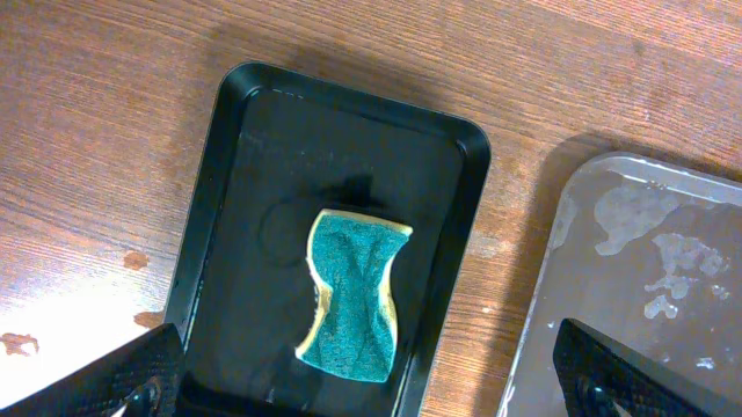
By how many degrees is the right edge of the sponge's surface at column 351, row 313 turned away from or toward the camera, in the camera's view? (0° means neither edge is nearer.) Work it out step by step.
Normal (right, down, forward): [0.08, 0.04, -1.00]
Result: away by 2°
